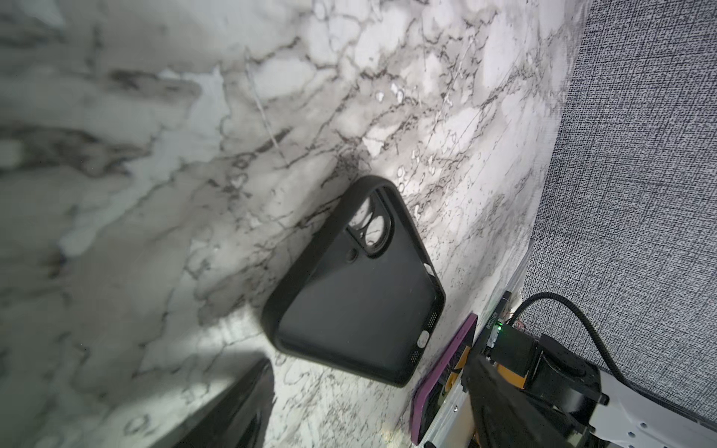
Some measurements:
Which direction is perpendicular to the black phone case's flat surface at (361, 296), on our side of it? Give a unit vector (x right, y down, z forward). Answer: [0.71, 0.25, -0.66]
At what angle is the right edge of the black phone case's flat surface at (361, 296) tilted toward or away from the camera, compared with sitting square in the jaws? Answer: Away by 46°.
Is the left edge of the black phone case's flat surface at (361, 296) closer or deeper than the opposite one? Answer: Closer.
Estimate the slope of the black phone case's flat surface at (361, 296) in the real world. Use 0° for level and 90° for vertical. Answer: 1°.
